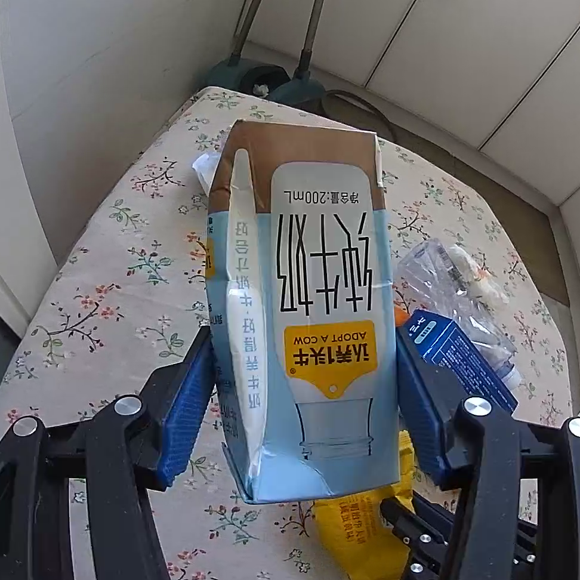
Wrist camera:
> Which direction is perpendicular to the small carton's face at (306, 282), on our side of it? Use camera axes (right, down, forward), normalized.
x=0.02, y=-0.07, z=-1.00
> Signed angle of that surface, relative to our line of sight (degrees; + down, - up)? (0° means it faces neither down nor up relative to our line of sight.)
-5
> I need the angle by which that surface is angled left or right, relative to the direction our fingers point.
right by 3°
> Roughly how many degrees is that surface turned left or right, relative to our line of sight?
right by 3°
